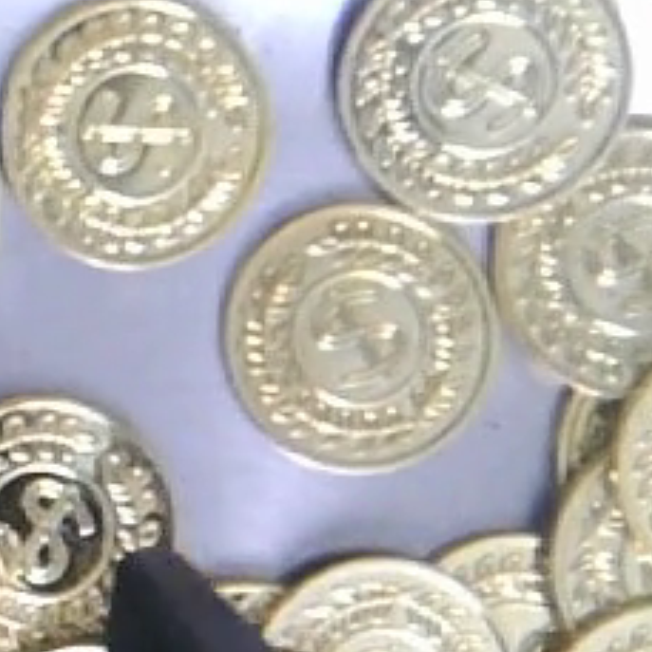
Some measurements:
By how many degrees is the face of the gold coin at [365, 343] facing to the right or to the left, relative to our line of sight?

To the right by 18 degrees.

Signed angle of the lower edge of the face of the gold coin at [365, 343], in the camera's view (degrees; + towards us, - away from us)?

-5

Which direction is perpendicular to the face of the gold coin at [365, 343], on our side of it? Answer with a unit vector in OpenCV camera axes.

x=0.28, y=0.07, z=-0.96

